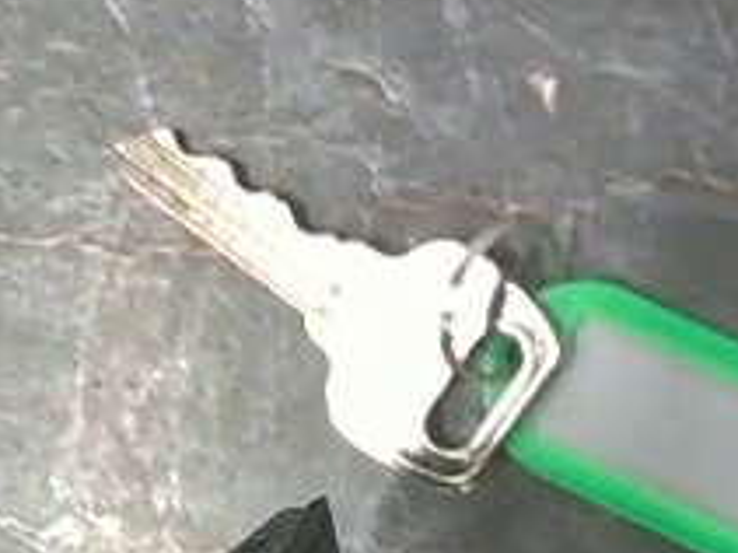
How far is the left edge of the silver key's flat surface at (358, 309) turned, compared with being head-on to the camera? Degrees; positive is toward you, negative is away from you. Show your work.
Normal (right, down, forward): (-0.23, -0.03, -0.97)
Result: -14

